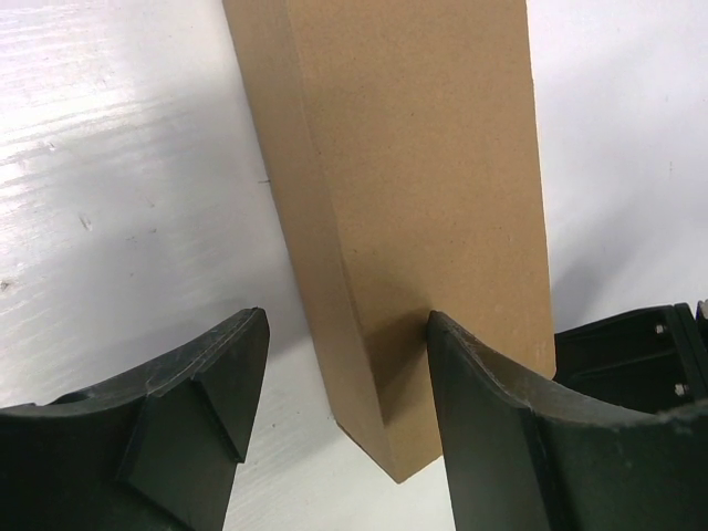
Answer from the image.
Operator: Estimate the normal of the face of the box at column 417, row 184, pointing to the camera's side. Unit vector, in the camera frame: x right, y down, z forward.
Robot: x=0.50, y=0.16, z=-0.85
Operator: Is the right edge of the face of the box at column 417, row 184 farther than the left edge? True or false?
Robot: true
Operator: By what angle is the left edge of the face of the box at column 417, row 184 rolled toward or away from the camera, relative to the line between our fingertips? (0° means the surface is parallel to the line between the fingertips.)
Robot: 31° toward the camera
